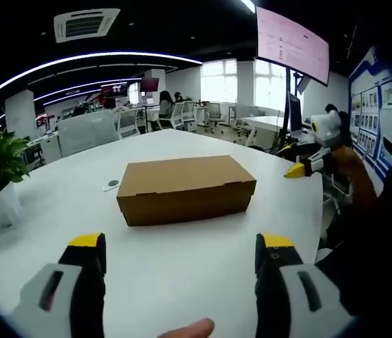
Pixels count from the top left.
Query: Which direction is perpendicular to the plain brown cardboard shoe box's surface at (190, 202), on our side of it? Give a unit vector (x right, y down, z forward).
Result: (0.24, 0.44, -0.86)
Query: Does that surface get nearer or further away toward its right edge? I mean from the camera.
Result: further away
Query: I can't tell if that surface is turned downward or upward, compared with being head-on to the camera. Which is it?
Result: down
